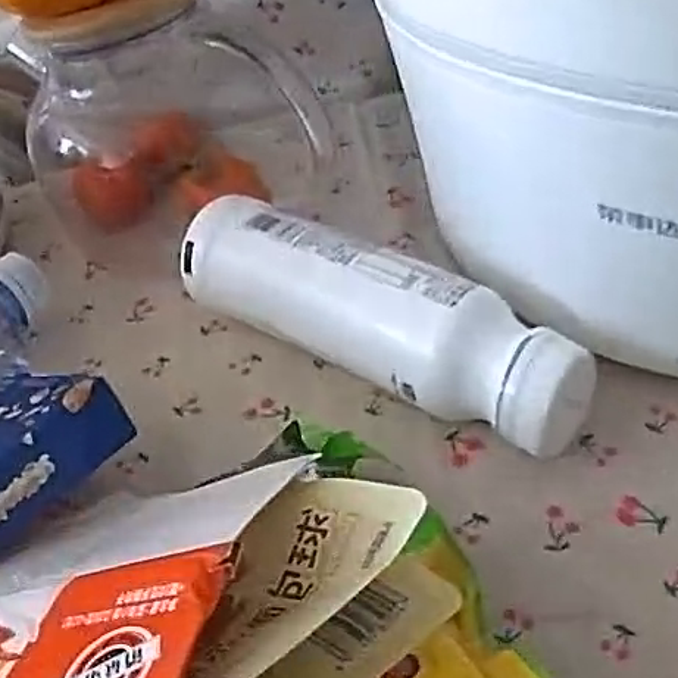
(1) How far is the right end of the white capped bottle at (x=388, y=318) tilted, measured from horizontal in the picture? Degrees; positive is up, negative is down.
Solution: -26
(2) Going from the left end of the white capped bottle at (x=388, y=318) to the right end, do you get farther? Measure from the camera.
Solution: No
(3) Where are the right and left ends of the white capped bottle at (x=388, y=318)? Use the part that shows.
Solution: (x=584, y=423) and (x=185, y=229)
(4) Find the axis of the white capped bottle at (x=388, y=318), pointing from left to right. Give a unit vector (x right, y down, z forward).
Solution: [0.77, 0.37, -0.52]
